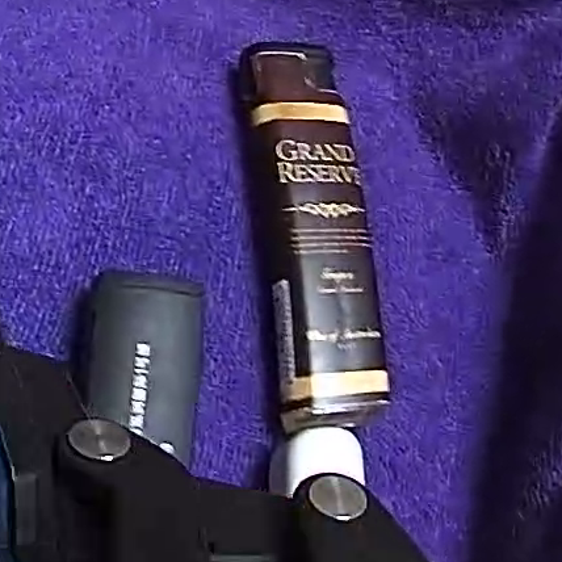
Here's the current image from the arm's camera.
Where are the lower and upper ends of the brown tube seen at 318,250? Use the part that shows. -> 337,463 and 276,39
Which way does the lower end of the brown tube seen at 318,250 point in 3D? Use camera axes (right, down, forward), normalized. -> [0.14, 0.95, -0.29]
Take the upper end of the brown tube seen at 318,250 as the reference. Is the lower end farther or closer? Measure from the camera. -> Closer
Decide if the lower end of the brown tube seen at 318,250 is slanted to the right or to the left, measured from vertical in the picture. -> To the right
